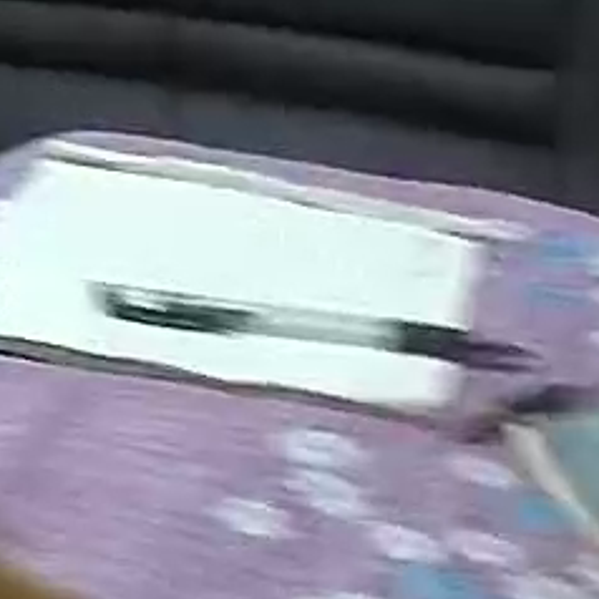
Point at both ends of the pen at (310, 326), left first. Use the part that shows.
(91, 304) and (527, 356)

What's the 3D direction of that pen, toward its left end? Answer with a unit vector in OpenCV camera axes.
[-1.00, -0.08, 0.01]

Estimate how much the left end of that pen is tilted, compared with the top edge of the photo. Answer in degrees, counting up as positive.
7

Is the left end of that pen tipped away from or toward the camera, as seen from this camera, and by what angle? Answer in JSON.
{"direction": "none", "degrees": 0}

